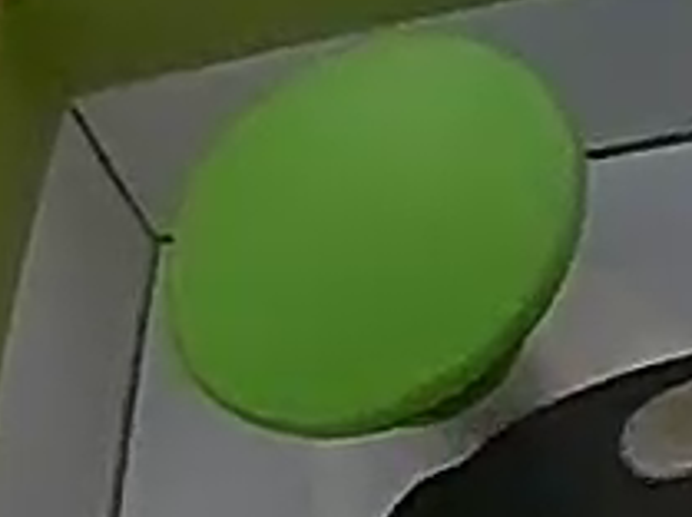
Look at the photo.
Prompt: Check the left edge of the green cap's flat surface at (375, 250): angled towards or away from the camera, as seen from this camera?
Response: away

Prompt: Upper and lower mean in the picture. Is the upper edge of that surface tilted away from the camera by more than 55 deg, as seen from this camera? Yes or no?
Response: no

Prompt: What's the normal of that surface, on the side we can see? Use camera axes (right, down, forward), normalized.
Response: [-0.38, -0.59, -0.71]

